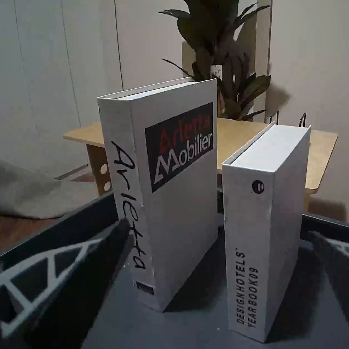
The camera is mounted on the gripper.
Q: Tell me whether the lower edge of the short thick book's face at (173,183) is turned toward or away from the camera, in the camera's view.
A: Away
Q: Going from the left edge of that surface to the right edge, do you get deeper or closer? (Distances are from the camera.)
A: Deeper
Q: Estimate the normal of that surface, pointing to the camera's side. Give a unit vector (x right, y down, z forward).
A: (0.83, 0.20, -0.52)
